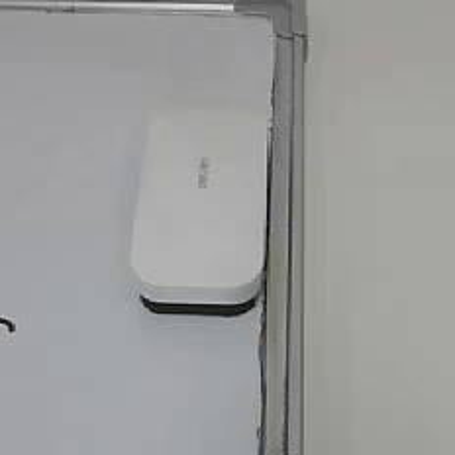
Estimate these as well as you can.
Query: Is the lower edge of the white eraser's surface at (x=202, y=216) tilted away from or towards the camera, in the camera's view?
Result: towards
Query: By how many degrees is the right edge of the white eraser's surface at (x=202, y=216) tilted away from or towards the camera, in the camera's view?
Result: towards by 1 degree
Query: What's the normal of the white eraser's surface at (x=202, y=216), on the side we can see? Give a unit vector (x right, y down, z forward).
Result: x=0.00, y=-0.76, z=-0.65
